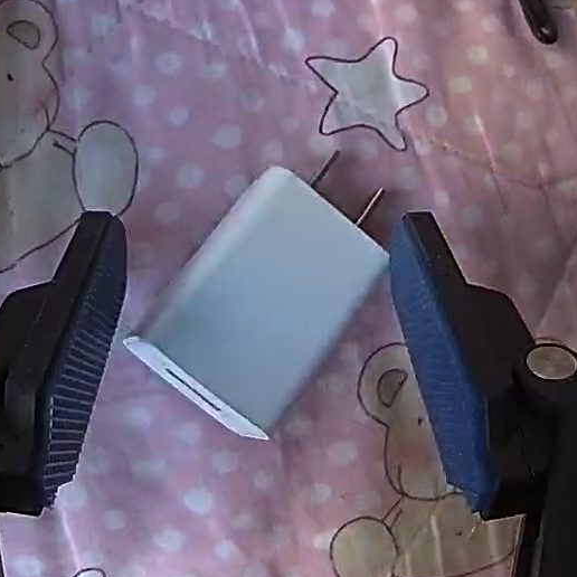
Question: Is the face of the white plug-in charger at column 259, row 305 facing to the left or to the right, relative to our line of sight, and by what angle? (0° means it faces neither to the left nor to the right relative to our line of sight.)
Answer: 11° to the right

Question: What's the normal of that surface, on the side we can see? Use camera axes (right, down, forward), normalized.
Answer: [0.23, -0.07, -0.97]

